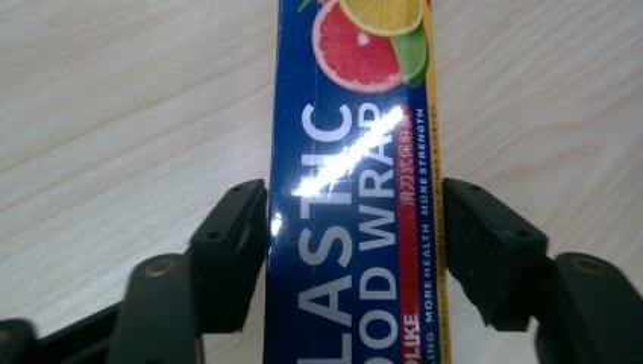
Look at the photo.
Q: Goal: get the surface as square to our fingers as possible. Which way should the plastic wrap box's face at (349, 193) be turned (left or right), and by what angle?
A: Turn it right by 1 degree.
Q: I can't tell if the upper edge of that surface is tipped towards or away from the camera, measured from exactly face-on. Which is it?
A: Away from the camera.
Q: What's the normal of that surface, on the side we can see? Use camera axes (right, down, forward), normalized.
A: x=-0.01, y=-0.26, z=-0.97
